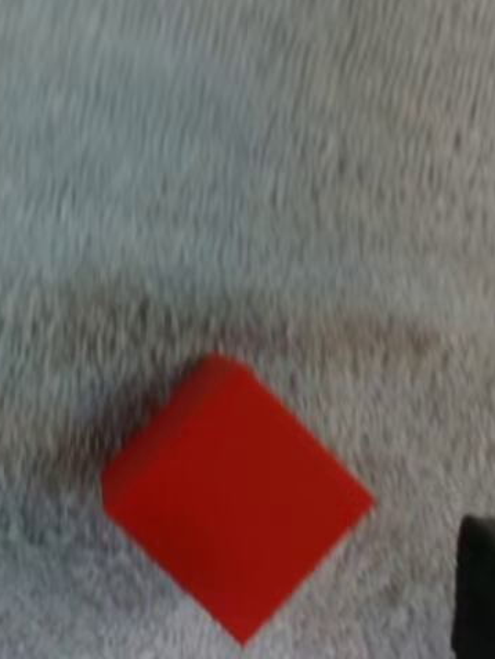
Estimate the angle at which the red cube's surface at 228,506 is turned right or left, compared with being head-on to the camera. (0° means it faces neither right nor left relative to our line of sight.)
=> 11 degrees right.
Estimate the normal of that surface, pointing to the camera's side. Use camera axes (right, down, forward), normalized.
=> (0.20, 0.05, -0.98)
